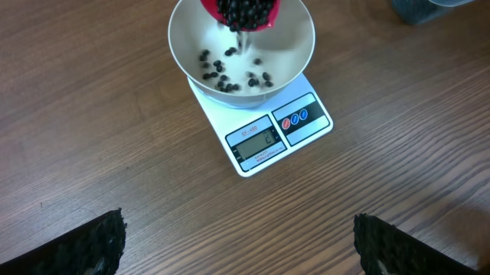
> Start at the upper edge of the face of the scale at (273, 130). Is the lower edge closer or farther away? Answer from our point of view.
closer
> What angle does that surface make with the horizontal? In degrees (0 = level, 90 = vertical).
7°
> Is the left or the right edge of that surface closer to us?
left
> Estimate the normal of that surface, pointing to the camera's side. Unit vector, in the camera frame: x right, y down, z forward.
x=0.10, y=-0.17, z=-0.98
